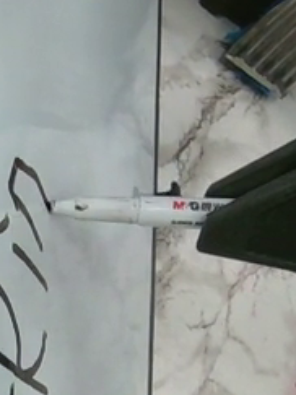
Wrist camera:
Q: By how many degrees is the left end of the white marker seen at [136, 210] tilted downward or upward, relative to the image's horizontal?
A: 2 degrees upward
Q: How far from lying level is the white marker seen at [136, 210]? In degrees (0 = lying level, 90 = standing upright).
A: 49 degrees
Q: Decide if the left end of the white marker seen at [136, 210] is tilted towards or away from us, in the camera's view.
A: Away from us
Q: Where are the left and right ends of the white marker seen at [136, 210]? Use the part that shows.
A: [51, 208] and [228, 213]
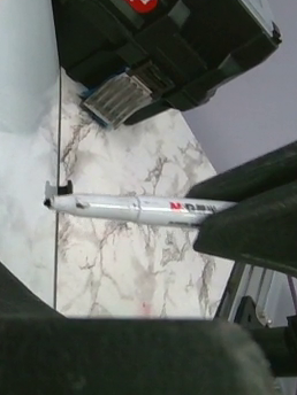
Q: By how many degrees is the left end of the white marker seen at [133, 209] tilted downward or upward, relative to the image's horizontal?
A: 4 degrees upward
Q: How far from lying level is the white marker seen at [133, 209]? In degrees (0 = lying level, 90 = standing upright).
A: 42 degrees
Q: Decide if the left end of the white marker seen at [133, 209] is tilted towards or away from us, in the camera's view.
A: Towards us
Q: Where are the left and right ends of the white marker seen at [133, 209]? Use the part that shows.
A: [45, 203] and [234, 216]
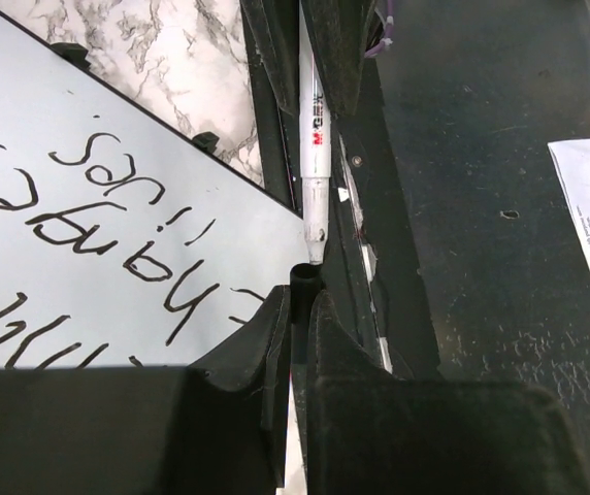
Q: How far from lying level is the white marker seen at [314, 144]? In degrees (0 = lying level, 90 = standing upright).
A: 31 degrees
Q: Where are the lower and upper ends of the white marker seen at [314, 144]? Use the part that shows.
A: [320, 264] and [306, 5]
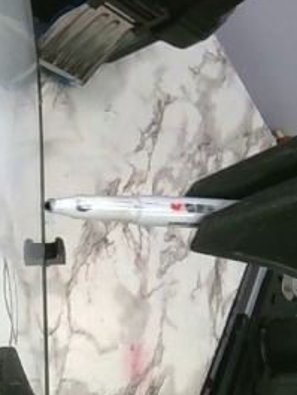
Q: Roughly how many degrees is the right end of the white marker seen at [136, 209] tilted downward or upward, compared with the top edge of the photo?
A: 2 degrees downward
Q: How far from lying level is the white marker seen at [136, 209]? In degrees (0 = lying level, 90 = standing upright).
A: 33 degrees
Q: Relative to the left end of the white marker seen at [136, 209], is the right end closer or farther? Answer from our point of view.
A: Farther
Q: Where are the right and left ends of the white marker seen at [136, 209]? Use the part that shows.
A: [234, 213] and [45, 206]
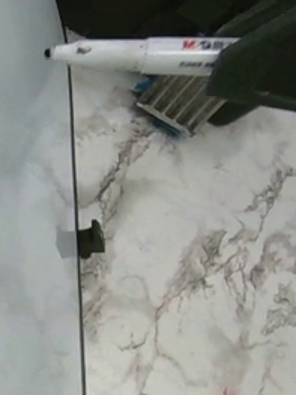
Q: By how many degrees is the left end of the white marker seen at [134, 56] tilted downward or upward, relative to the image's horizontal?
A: 2 degrees upward
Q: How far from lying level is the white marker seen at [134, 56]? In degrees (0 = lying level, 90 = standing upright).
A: 33 degrees
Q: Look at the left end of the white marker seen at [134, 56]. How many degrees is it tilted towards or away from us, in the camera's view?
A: 3 degrees towards us
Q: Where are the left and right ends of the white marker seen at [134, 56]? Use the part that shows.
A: [45, 53] and [230, 59]
